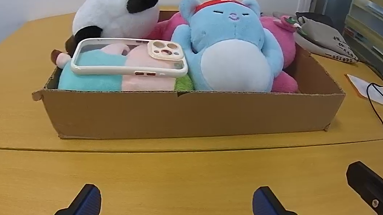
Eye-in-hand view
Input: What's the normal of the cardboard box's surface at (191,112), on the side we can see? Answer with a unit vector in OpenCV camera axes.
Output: x=0.15, y=0.66, z=-0.74
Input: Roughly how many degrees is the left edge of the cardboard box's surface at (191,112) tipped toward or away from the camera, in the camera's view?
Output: Toward the camera by 12 degrees.
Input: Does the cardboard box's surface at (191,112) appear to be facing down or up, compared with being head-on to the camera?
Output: Down.
